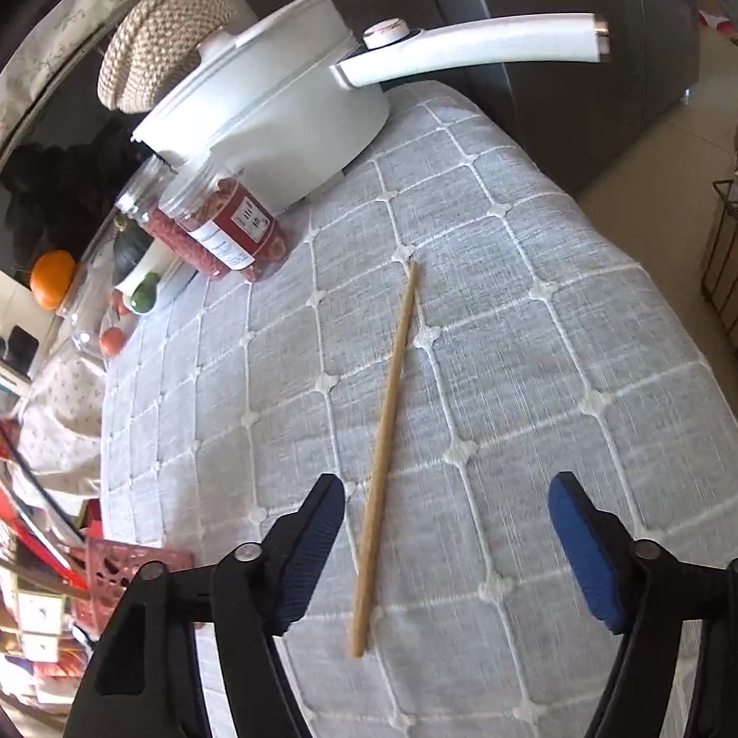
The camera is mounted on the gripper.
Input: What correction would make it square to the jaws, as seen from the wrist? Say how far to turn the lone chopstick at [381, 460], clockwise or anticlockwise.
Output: Turn it 8° anticlockwise.
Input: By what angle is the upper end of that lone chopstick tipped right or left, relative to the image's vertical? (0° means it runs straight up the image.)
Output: 8° right.
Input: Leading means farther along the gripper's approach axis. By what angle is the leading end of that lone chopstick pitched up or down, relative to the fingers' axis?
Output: 57° up.
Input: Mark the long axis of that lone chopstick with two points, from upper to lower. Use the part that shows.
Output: [415, 262] and [359, 657]
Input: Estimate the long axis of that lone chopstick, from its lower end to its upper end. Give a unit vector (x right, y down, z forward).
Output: (0.18, -0.93, 0.32)
